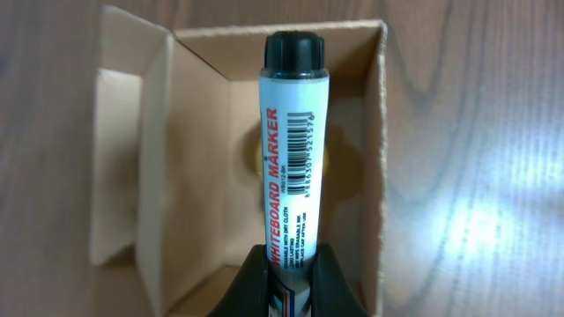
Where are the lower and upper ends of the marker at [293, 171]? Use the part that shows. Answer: [292, 316] and [293, 31]
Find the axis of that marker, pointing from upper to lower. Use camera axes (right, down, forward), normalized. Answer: [0.01, 0.93, 0.37]
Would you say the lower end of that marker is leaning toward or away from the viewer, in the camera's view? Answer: Away
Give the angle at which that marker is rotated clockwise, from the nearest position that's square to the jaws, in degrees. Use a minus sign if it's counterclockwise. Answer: -1
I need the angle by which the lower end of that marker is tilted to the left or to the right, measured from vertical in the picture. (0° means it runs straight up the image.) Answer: 0 deg
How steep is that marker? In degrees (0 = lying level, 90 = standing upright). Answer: 24 deg
